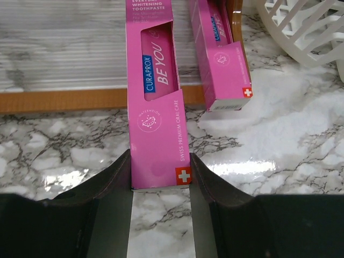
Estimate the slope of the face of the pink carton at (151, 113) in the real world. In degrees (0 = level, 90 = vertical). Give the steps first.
Normal (right, down, forward): x=0.01, y=-0.32, z=-0.95
Up: x=0.11, y=-0.26, z=-0.96
Result: 7°.

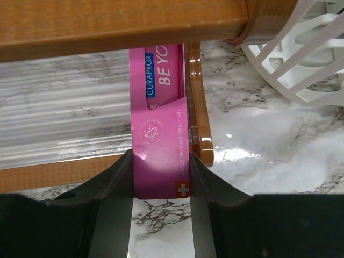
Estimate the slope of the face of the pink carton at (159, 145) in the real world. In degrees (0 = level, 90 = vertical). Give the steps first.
Normal (right, down, forward): x=-0.04, y=-0.10, z=-0.99
Up: x=0.02, y=-0.16, z=-0.99
Result: 5°.

